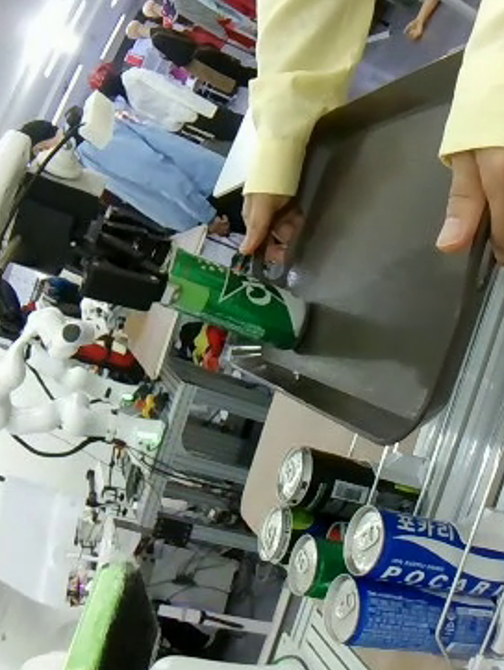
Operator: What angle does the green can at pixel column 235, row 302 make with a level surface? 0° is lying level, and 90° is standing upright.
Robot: 78 degrees
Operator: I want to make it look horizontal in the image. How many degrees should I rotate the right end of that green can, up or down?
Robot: turn it 22 degrees up
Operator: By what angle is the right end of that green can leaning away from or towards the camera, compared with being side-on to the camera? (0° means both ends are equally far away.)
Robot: 26 degrees away from the camera
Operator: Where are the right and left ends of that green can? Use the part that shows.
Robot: column 303, row 331 and column 167, row 274
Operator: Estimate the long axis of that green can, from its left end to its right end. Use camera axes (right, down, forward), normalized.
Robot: x=0.82, y=0.32, z=0.47
